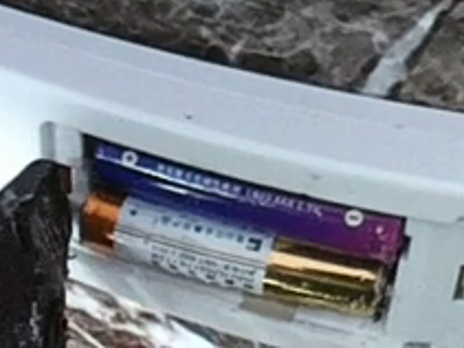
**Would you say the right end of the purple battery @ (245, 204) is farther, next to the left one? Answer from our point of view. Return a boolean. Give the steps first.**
Ends: right (404, 242); left (89, 155)
Axis, left to right (right, down, forward): [0.94, 0.26, -0.23]
Result: False

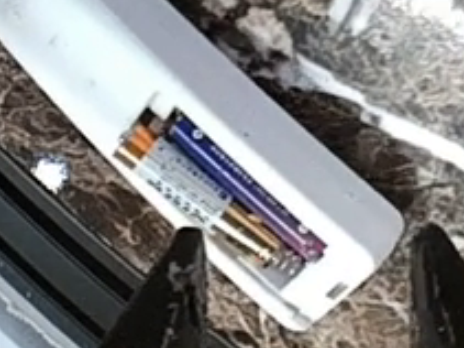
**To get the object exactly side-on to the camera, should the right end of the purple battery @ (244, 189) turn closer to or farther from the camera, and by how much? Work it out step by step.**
Ends: right (320, 256); left (170, 120)
Axis, left to right (right, down, forward): [0.73, 0.68, -0.02]
Result: 0°.

